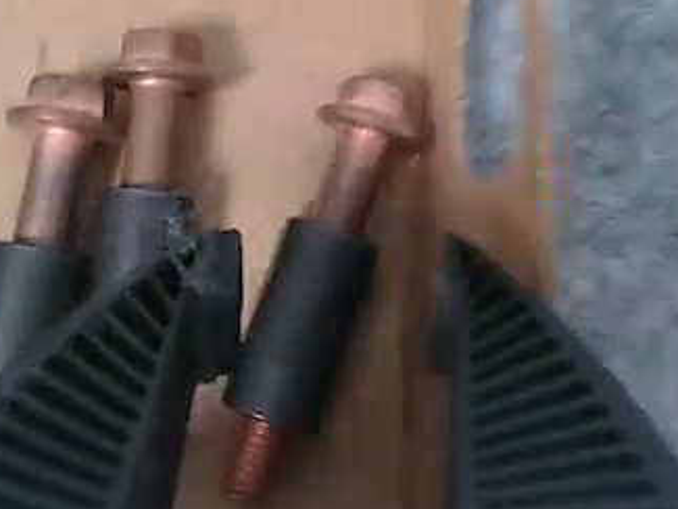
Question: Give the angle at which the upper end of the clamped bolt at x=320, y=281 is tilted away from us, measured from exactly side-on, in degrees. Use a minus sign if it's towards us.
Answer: 7

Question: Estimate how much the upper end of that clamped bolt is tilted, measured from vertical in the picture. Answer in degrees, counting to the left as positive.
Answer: -19

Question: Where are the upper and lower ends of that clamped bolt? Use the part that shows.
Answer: x=391, y=80 and x=242, y=502

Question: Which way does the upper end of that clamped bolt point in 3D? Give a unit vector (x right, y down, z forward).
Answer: (0.33, -0.93, 0.14)

